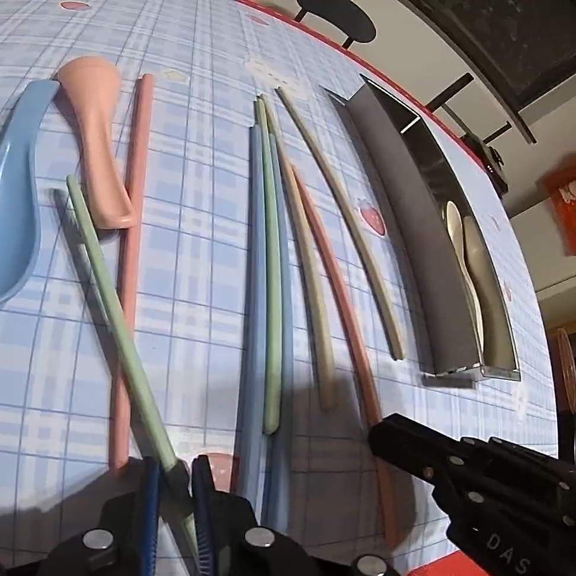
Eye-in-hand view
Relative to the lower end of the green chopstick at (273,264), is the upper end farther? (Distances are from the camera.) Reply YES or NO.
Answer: YES
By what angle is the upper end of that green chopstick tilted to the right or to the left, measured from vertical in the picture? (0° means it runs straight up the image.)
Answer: 2 degrees to the left
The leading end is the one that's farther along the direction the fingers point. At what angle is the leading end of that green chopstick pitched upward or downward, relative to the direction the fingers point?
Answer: 61 degrees upward
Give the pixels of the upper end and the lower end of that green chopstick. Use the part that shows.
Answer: (260,97) and (270,434)
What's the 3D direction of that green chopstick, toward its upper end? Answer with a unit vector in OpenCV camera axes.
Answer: [-0.01, -0.87, 0.49]
